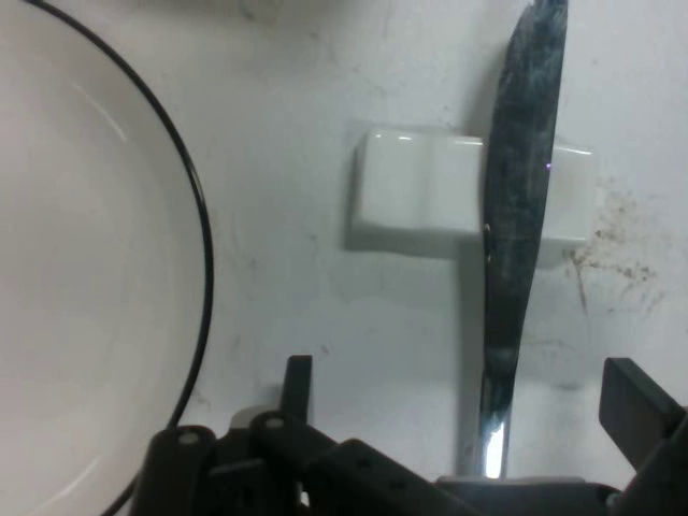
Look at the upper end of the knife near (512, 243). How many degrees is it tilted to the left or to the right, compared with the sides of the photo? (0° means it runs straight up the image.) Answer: 6 deg right
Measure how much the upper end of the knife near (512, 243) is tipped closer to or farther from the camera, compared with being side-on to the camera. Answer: 4 deg closer
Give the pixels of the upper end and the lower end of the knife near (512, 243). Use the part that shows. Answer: (536, 0) and (490, 477)
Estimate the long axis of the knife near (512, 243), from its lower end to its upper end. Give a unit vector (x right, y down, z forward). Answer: (0.07, -0.99, -0.11)
